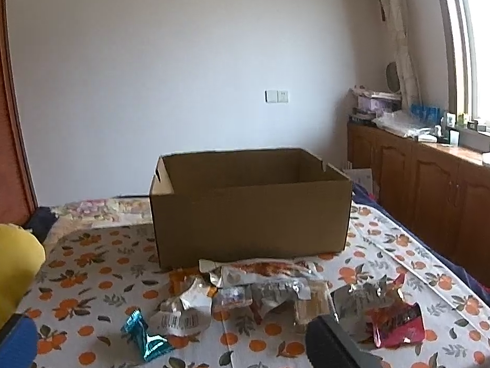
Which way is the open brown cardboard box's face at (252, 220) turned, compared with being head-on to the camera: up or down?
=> down
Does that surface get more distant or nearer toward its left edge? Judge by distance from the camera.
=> nearer
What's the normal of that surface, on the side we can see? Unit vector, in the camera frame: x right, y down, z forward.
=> x=0.20, y=0.34, z=-0.92
